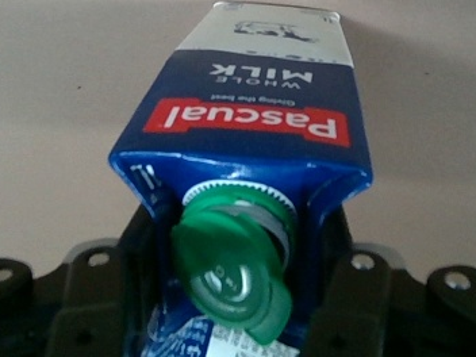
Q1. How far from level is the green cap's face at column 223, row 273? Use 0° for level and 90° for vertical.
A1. 19 degrees

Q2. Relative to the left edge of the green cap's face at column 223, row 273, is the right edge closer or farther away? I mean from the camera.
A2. closer

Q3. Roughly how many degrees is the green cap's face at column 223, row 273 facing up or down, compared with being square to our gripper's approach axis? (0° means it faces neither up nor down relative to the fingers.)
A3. 1 degree up

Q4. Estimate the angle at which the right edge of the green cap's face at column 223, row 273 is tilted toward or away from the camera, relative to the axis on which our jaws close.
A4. 19 degrees toward the camera

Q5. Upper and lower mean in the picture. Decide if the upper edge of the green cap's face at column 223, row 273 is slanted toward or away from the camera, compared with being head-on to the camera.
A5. toward the camera

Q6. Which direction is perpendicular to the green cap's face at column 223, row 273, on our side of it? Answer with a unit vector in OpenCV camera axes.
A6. x=-0.39, y=0.32, z=-0.87

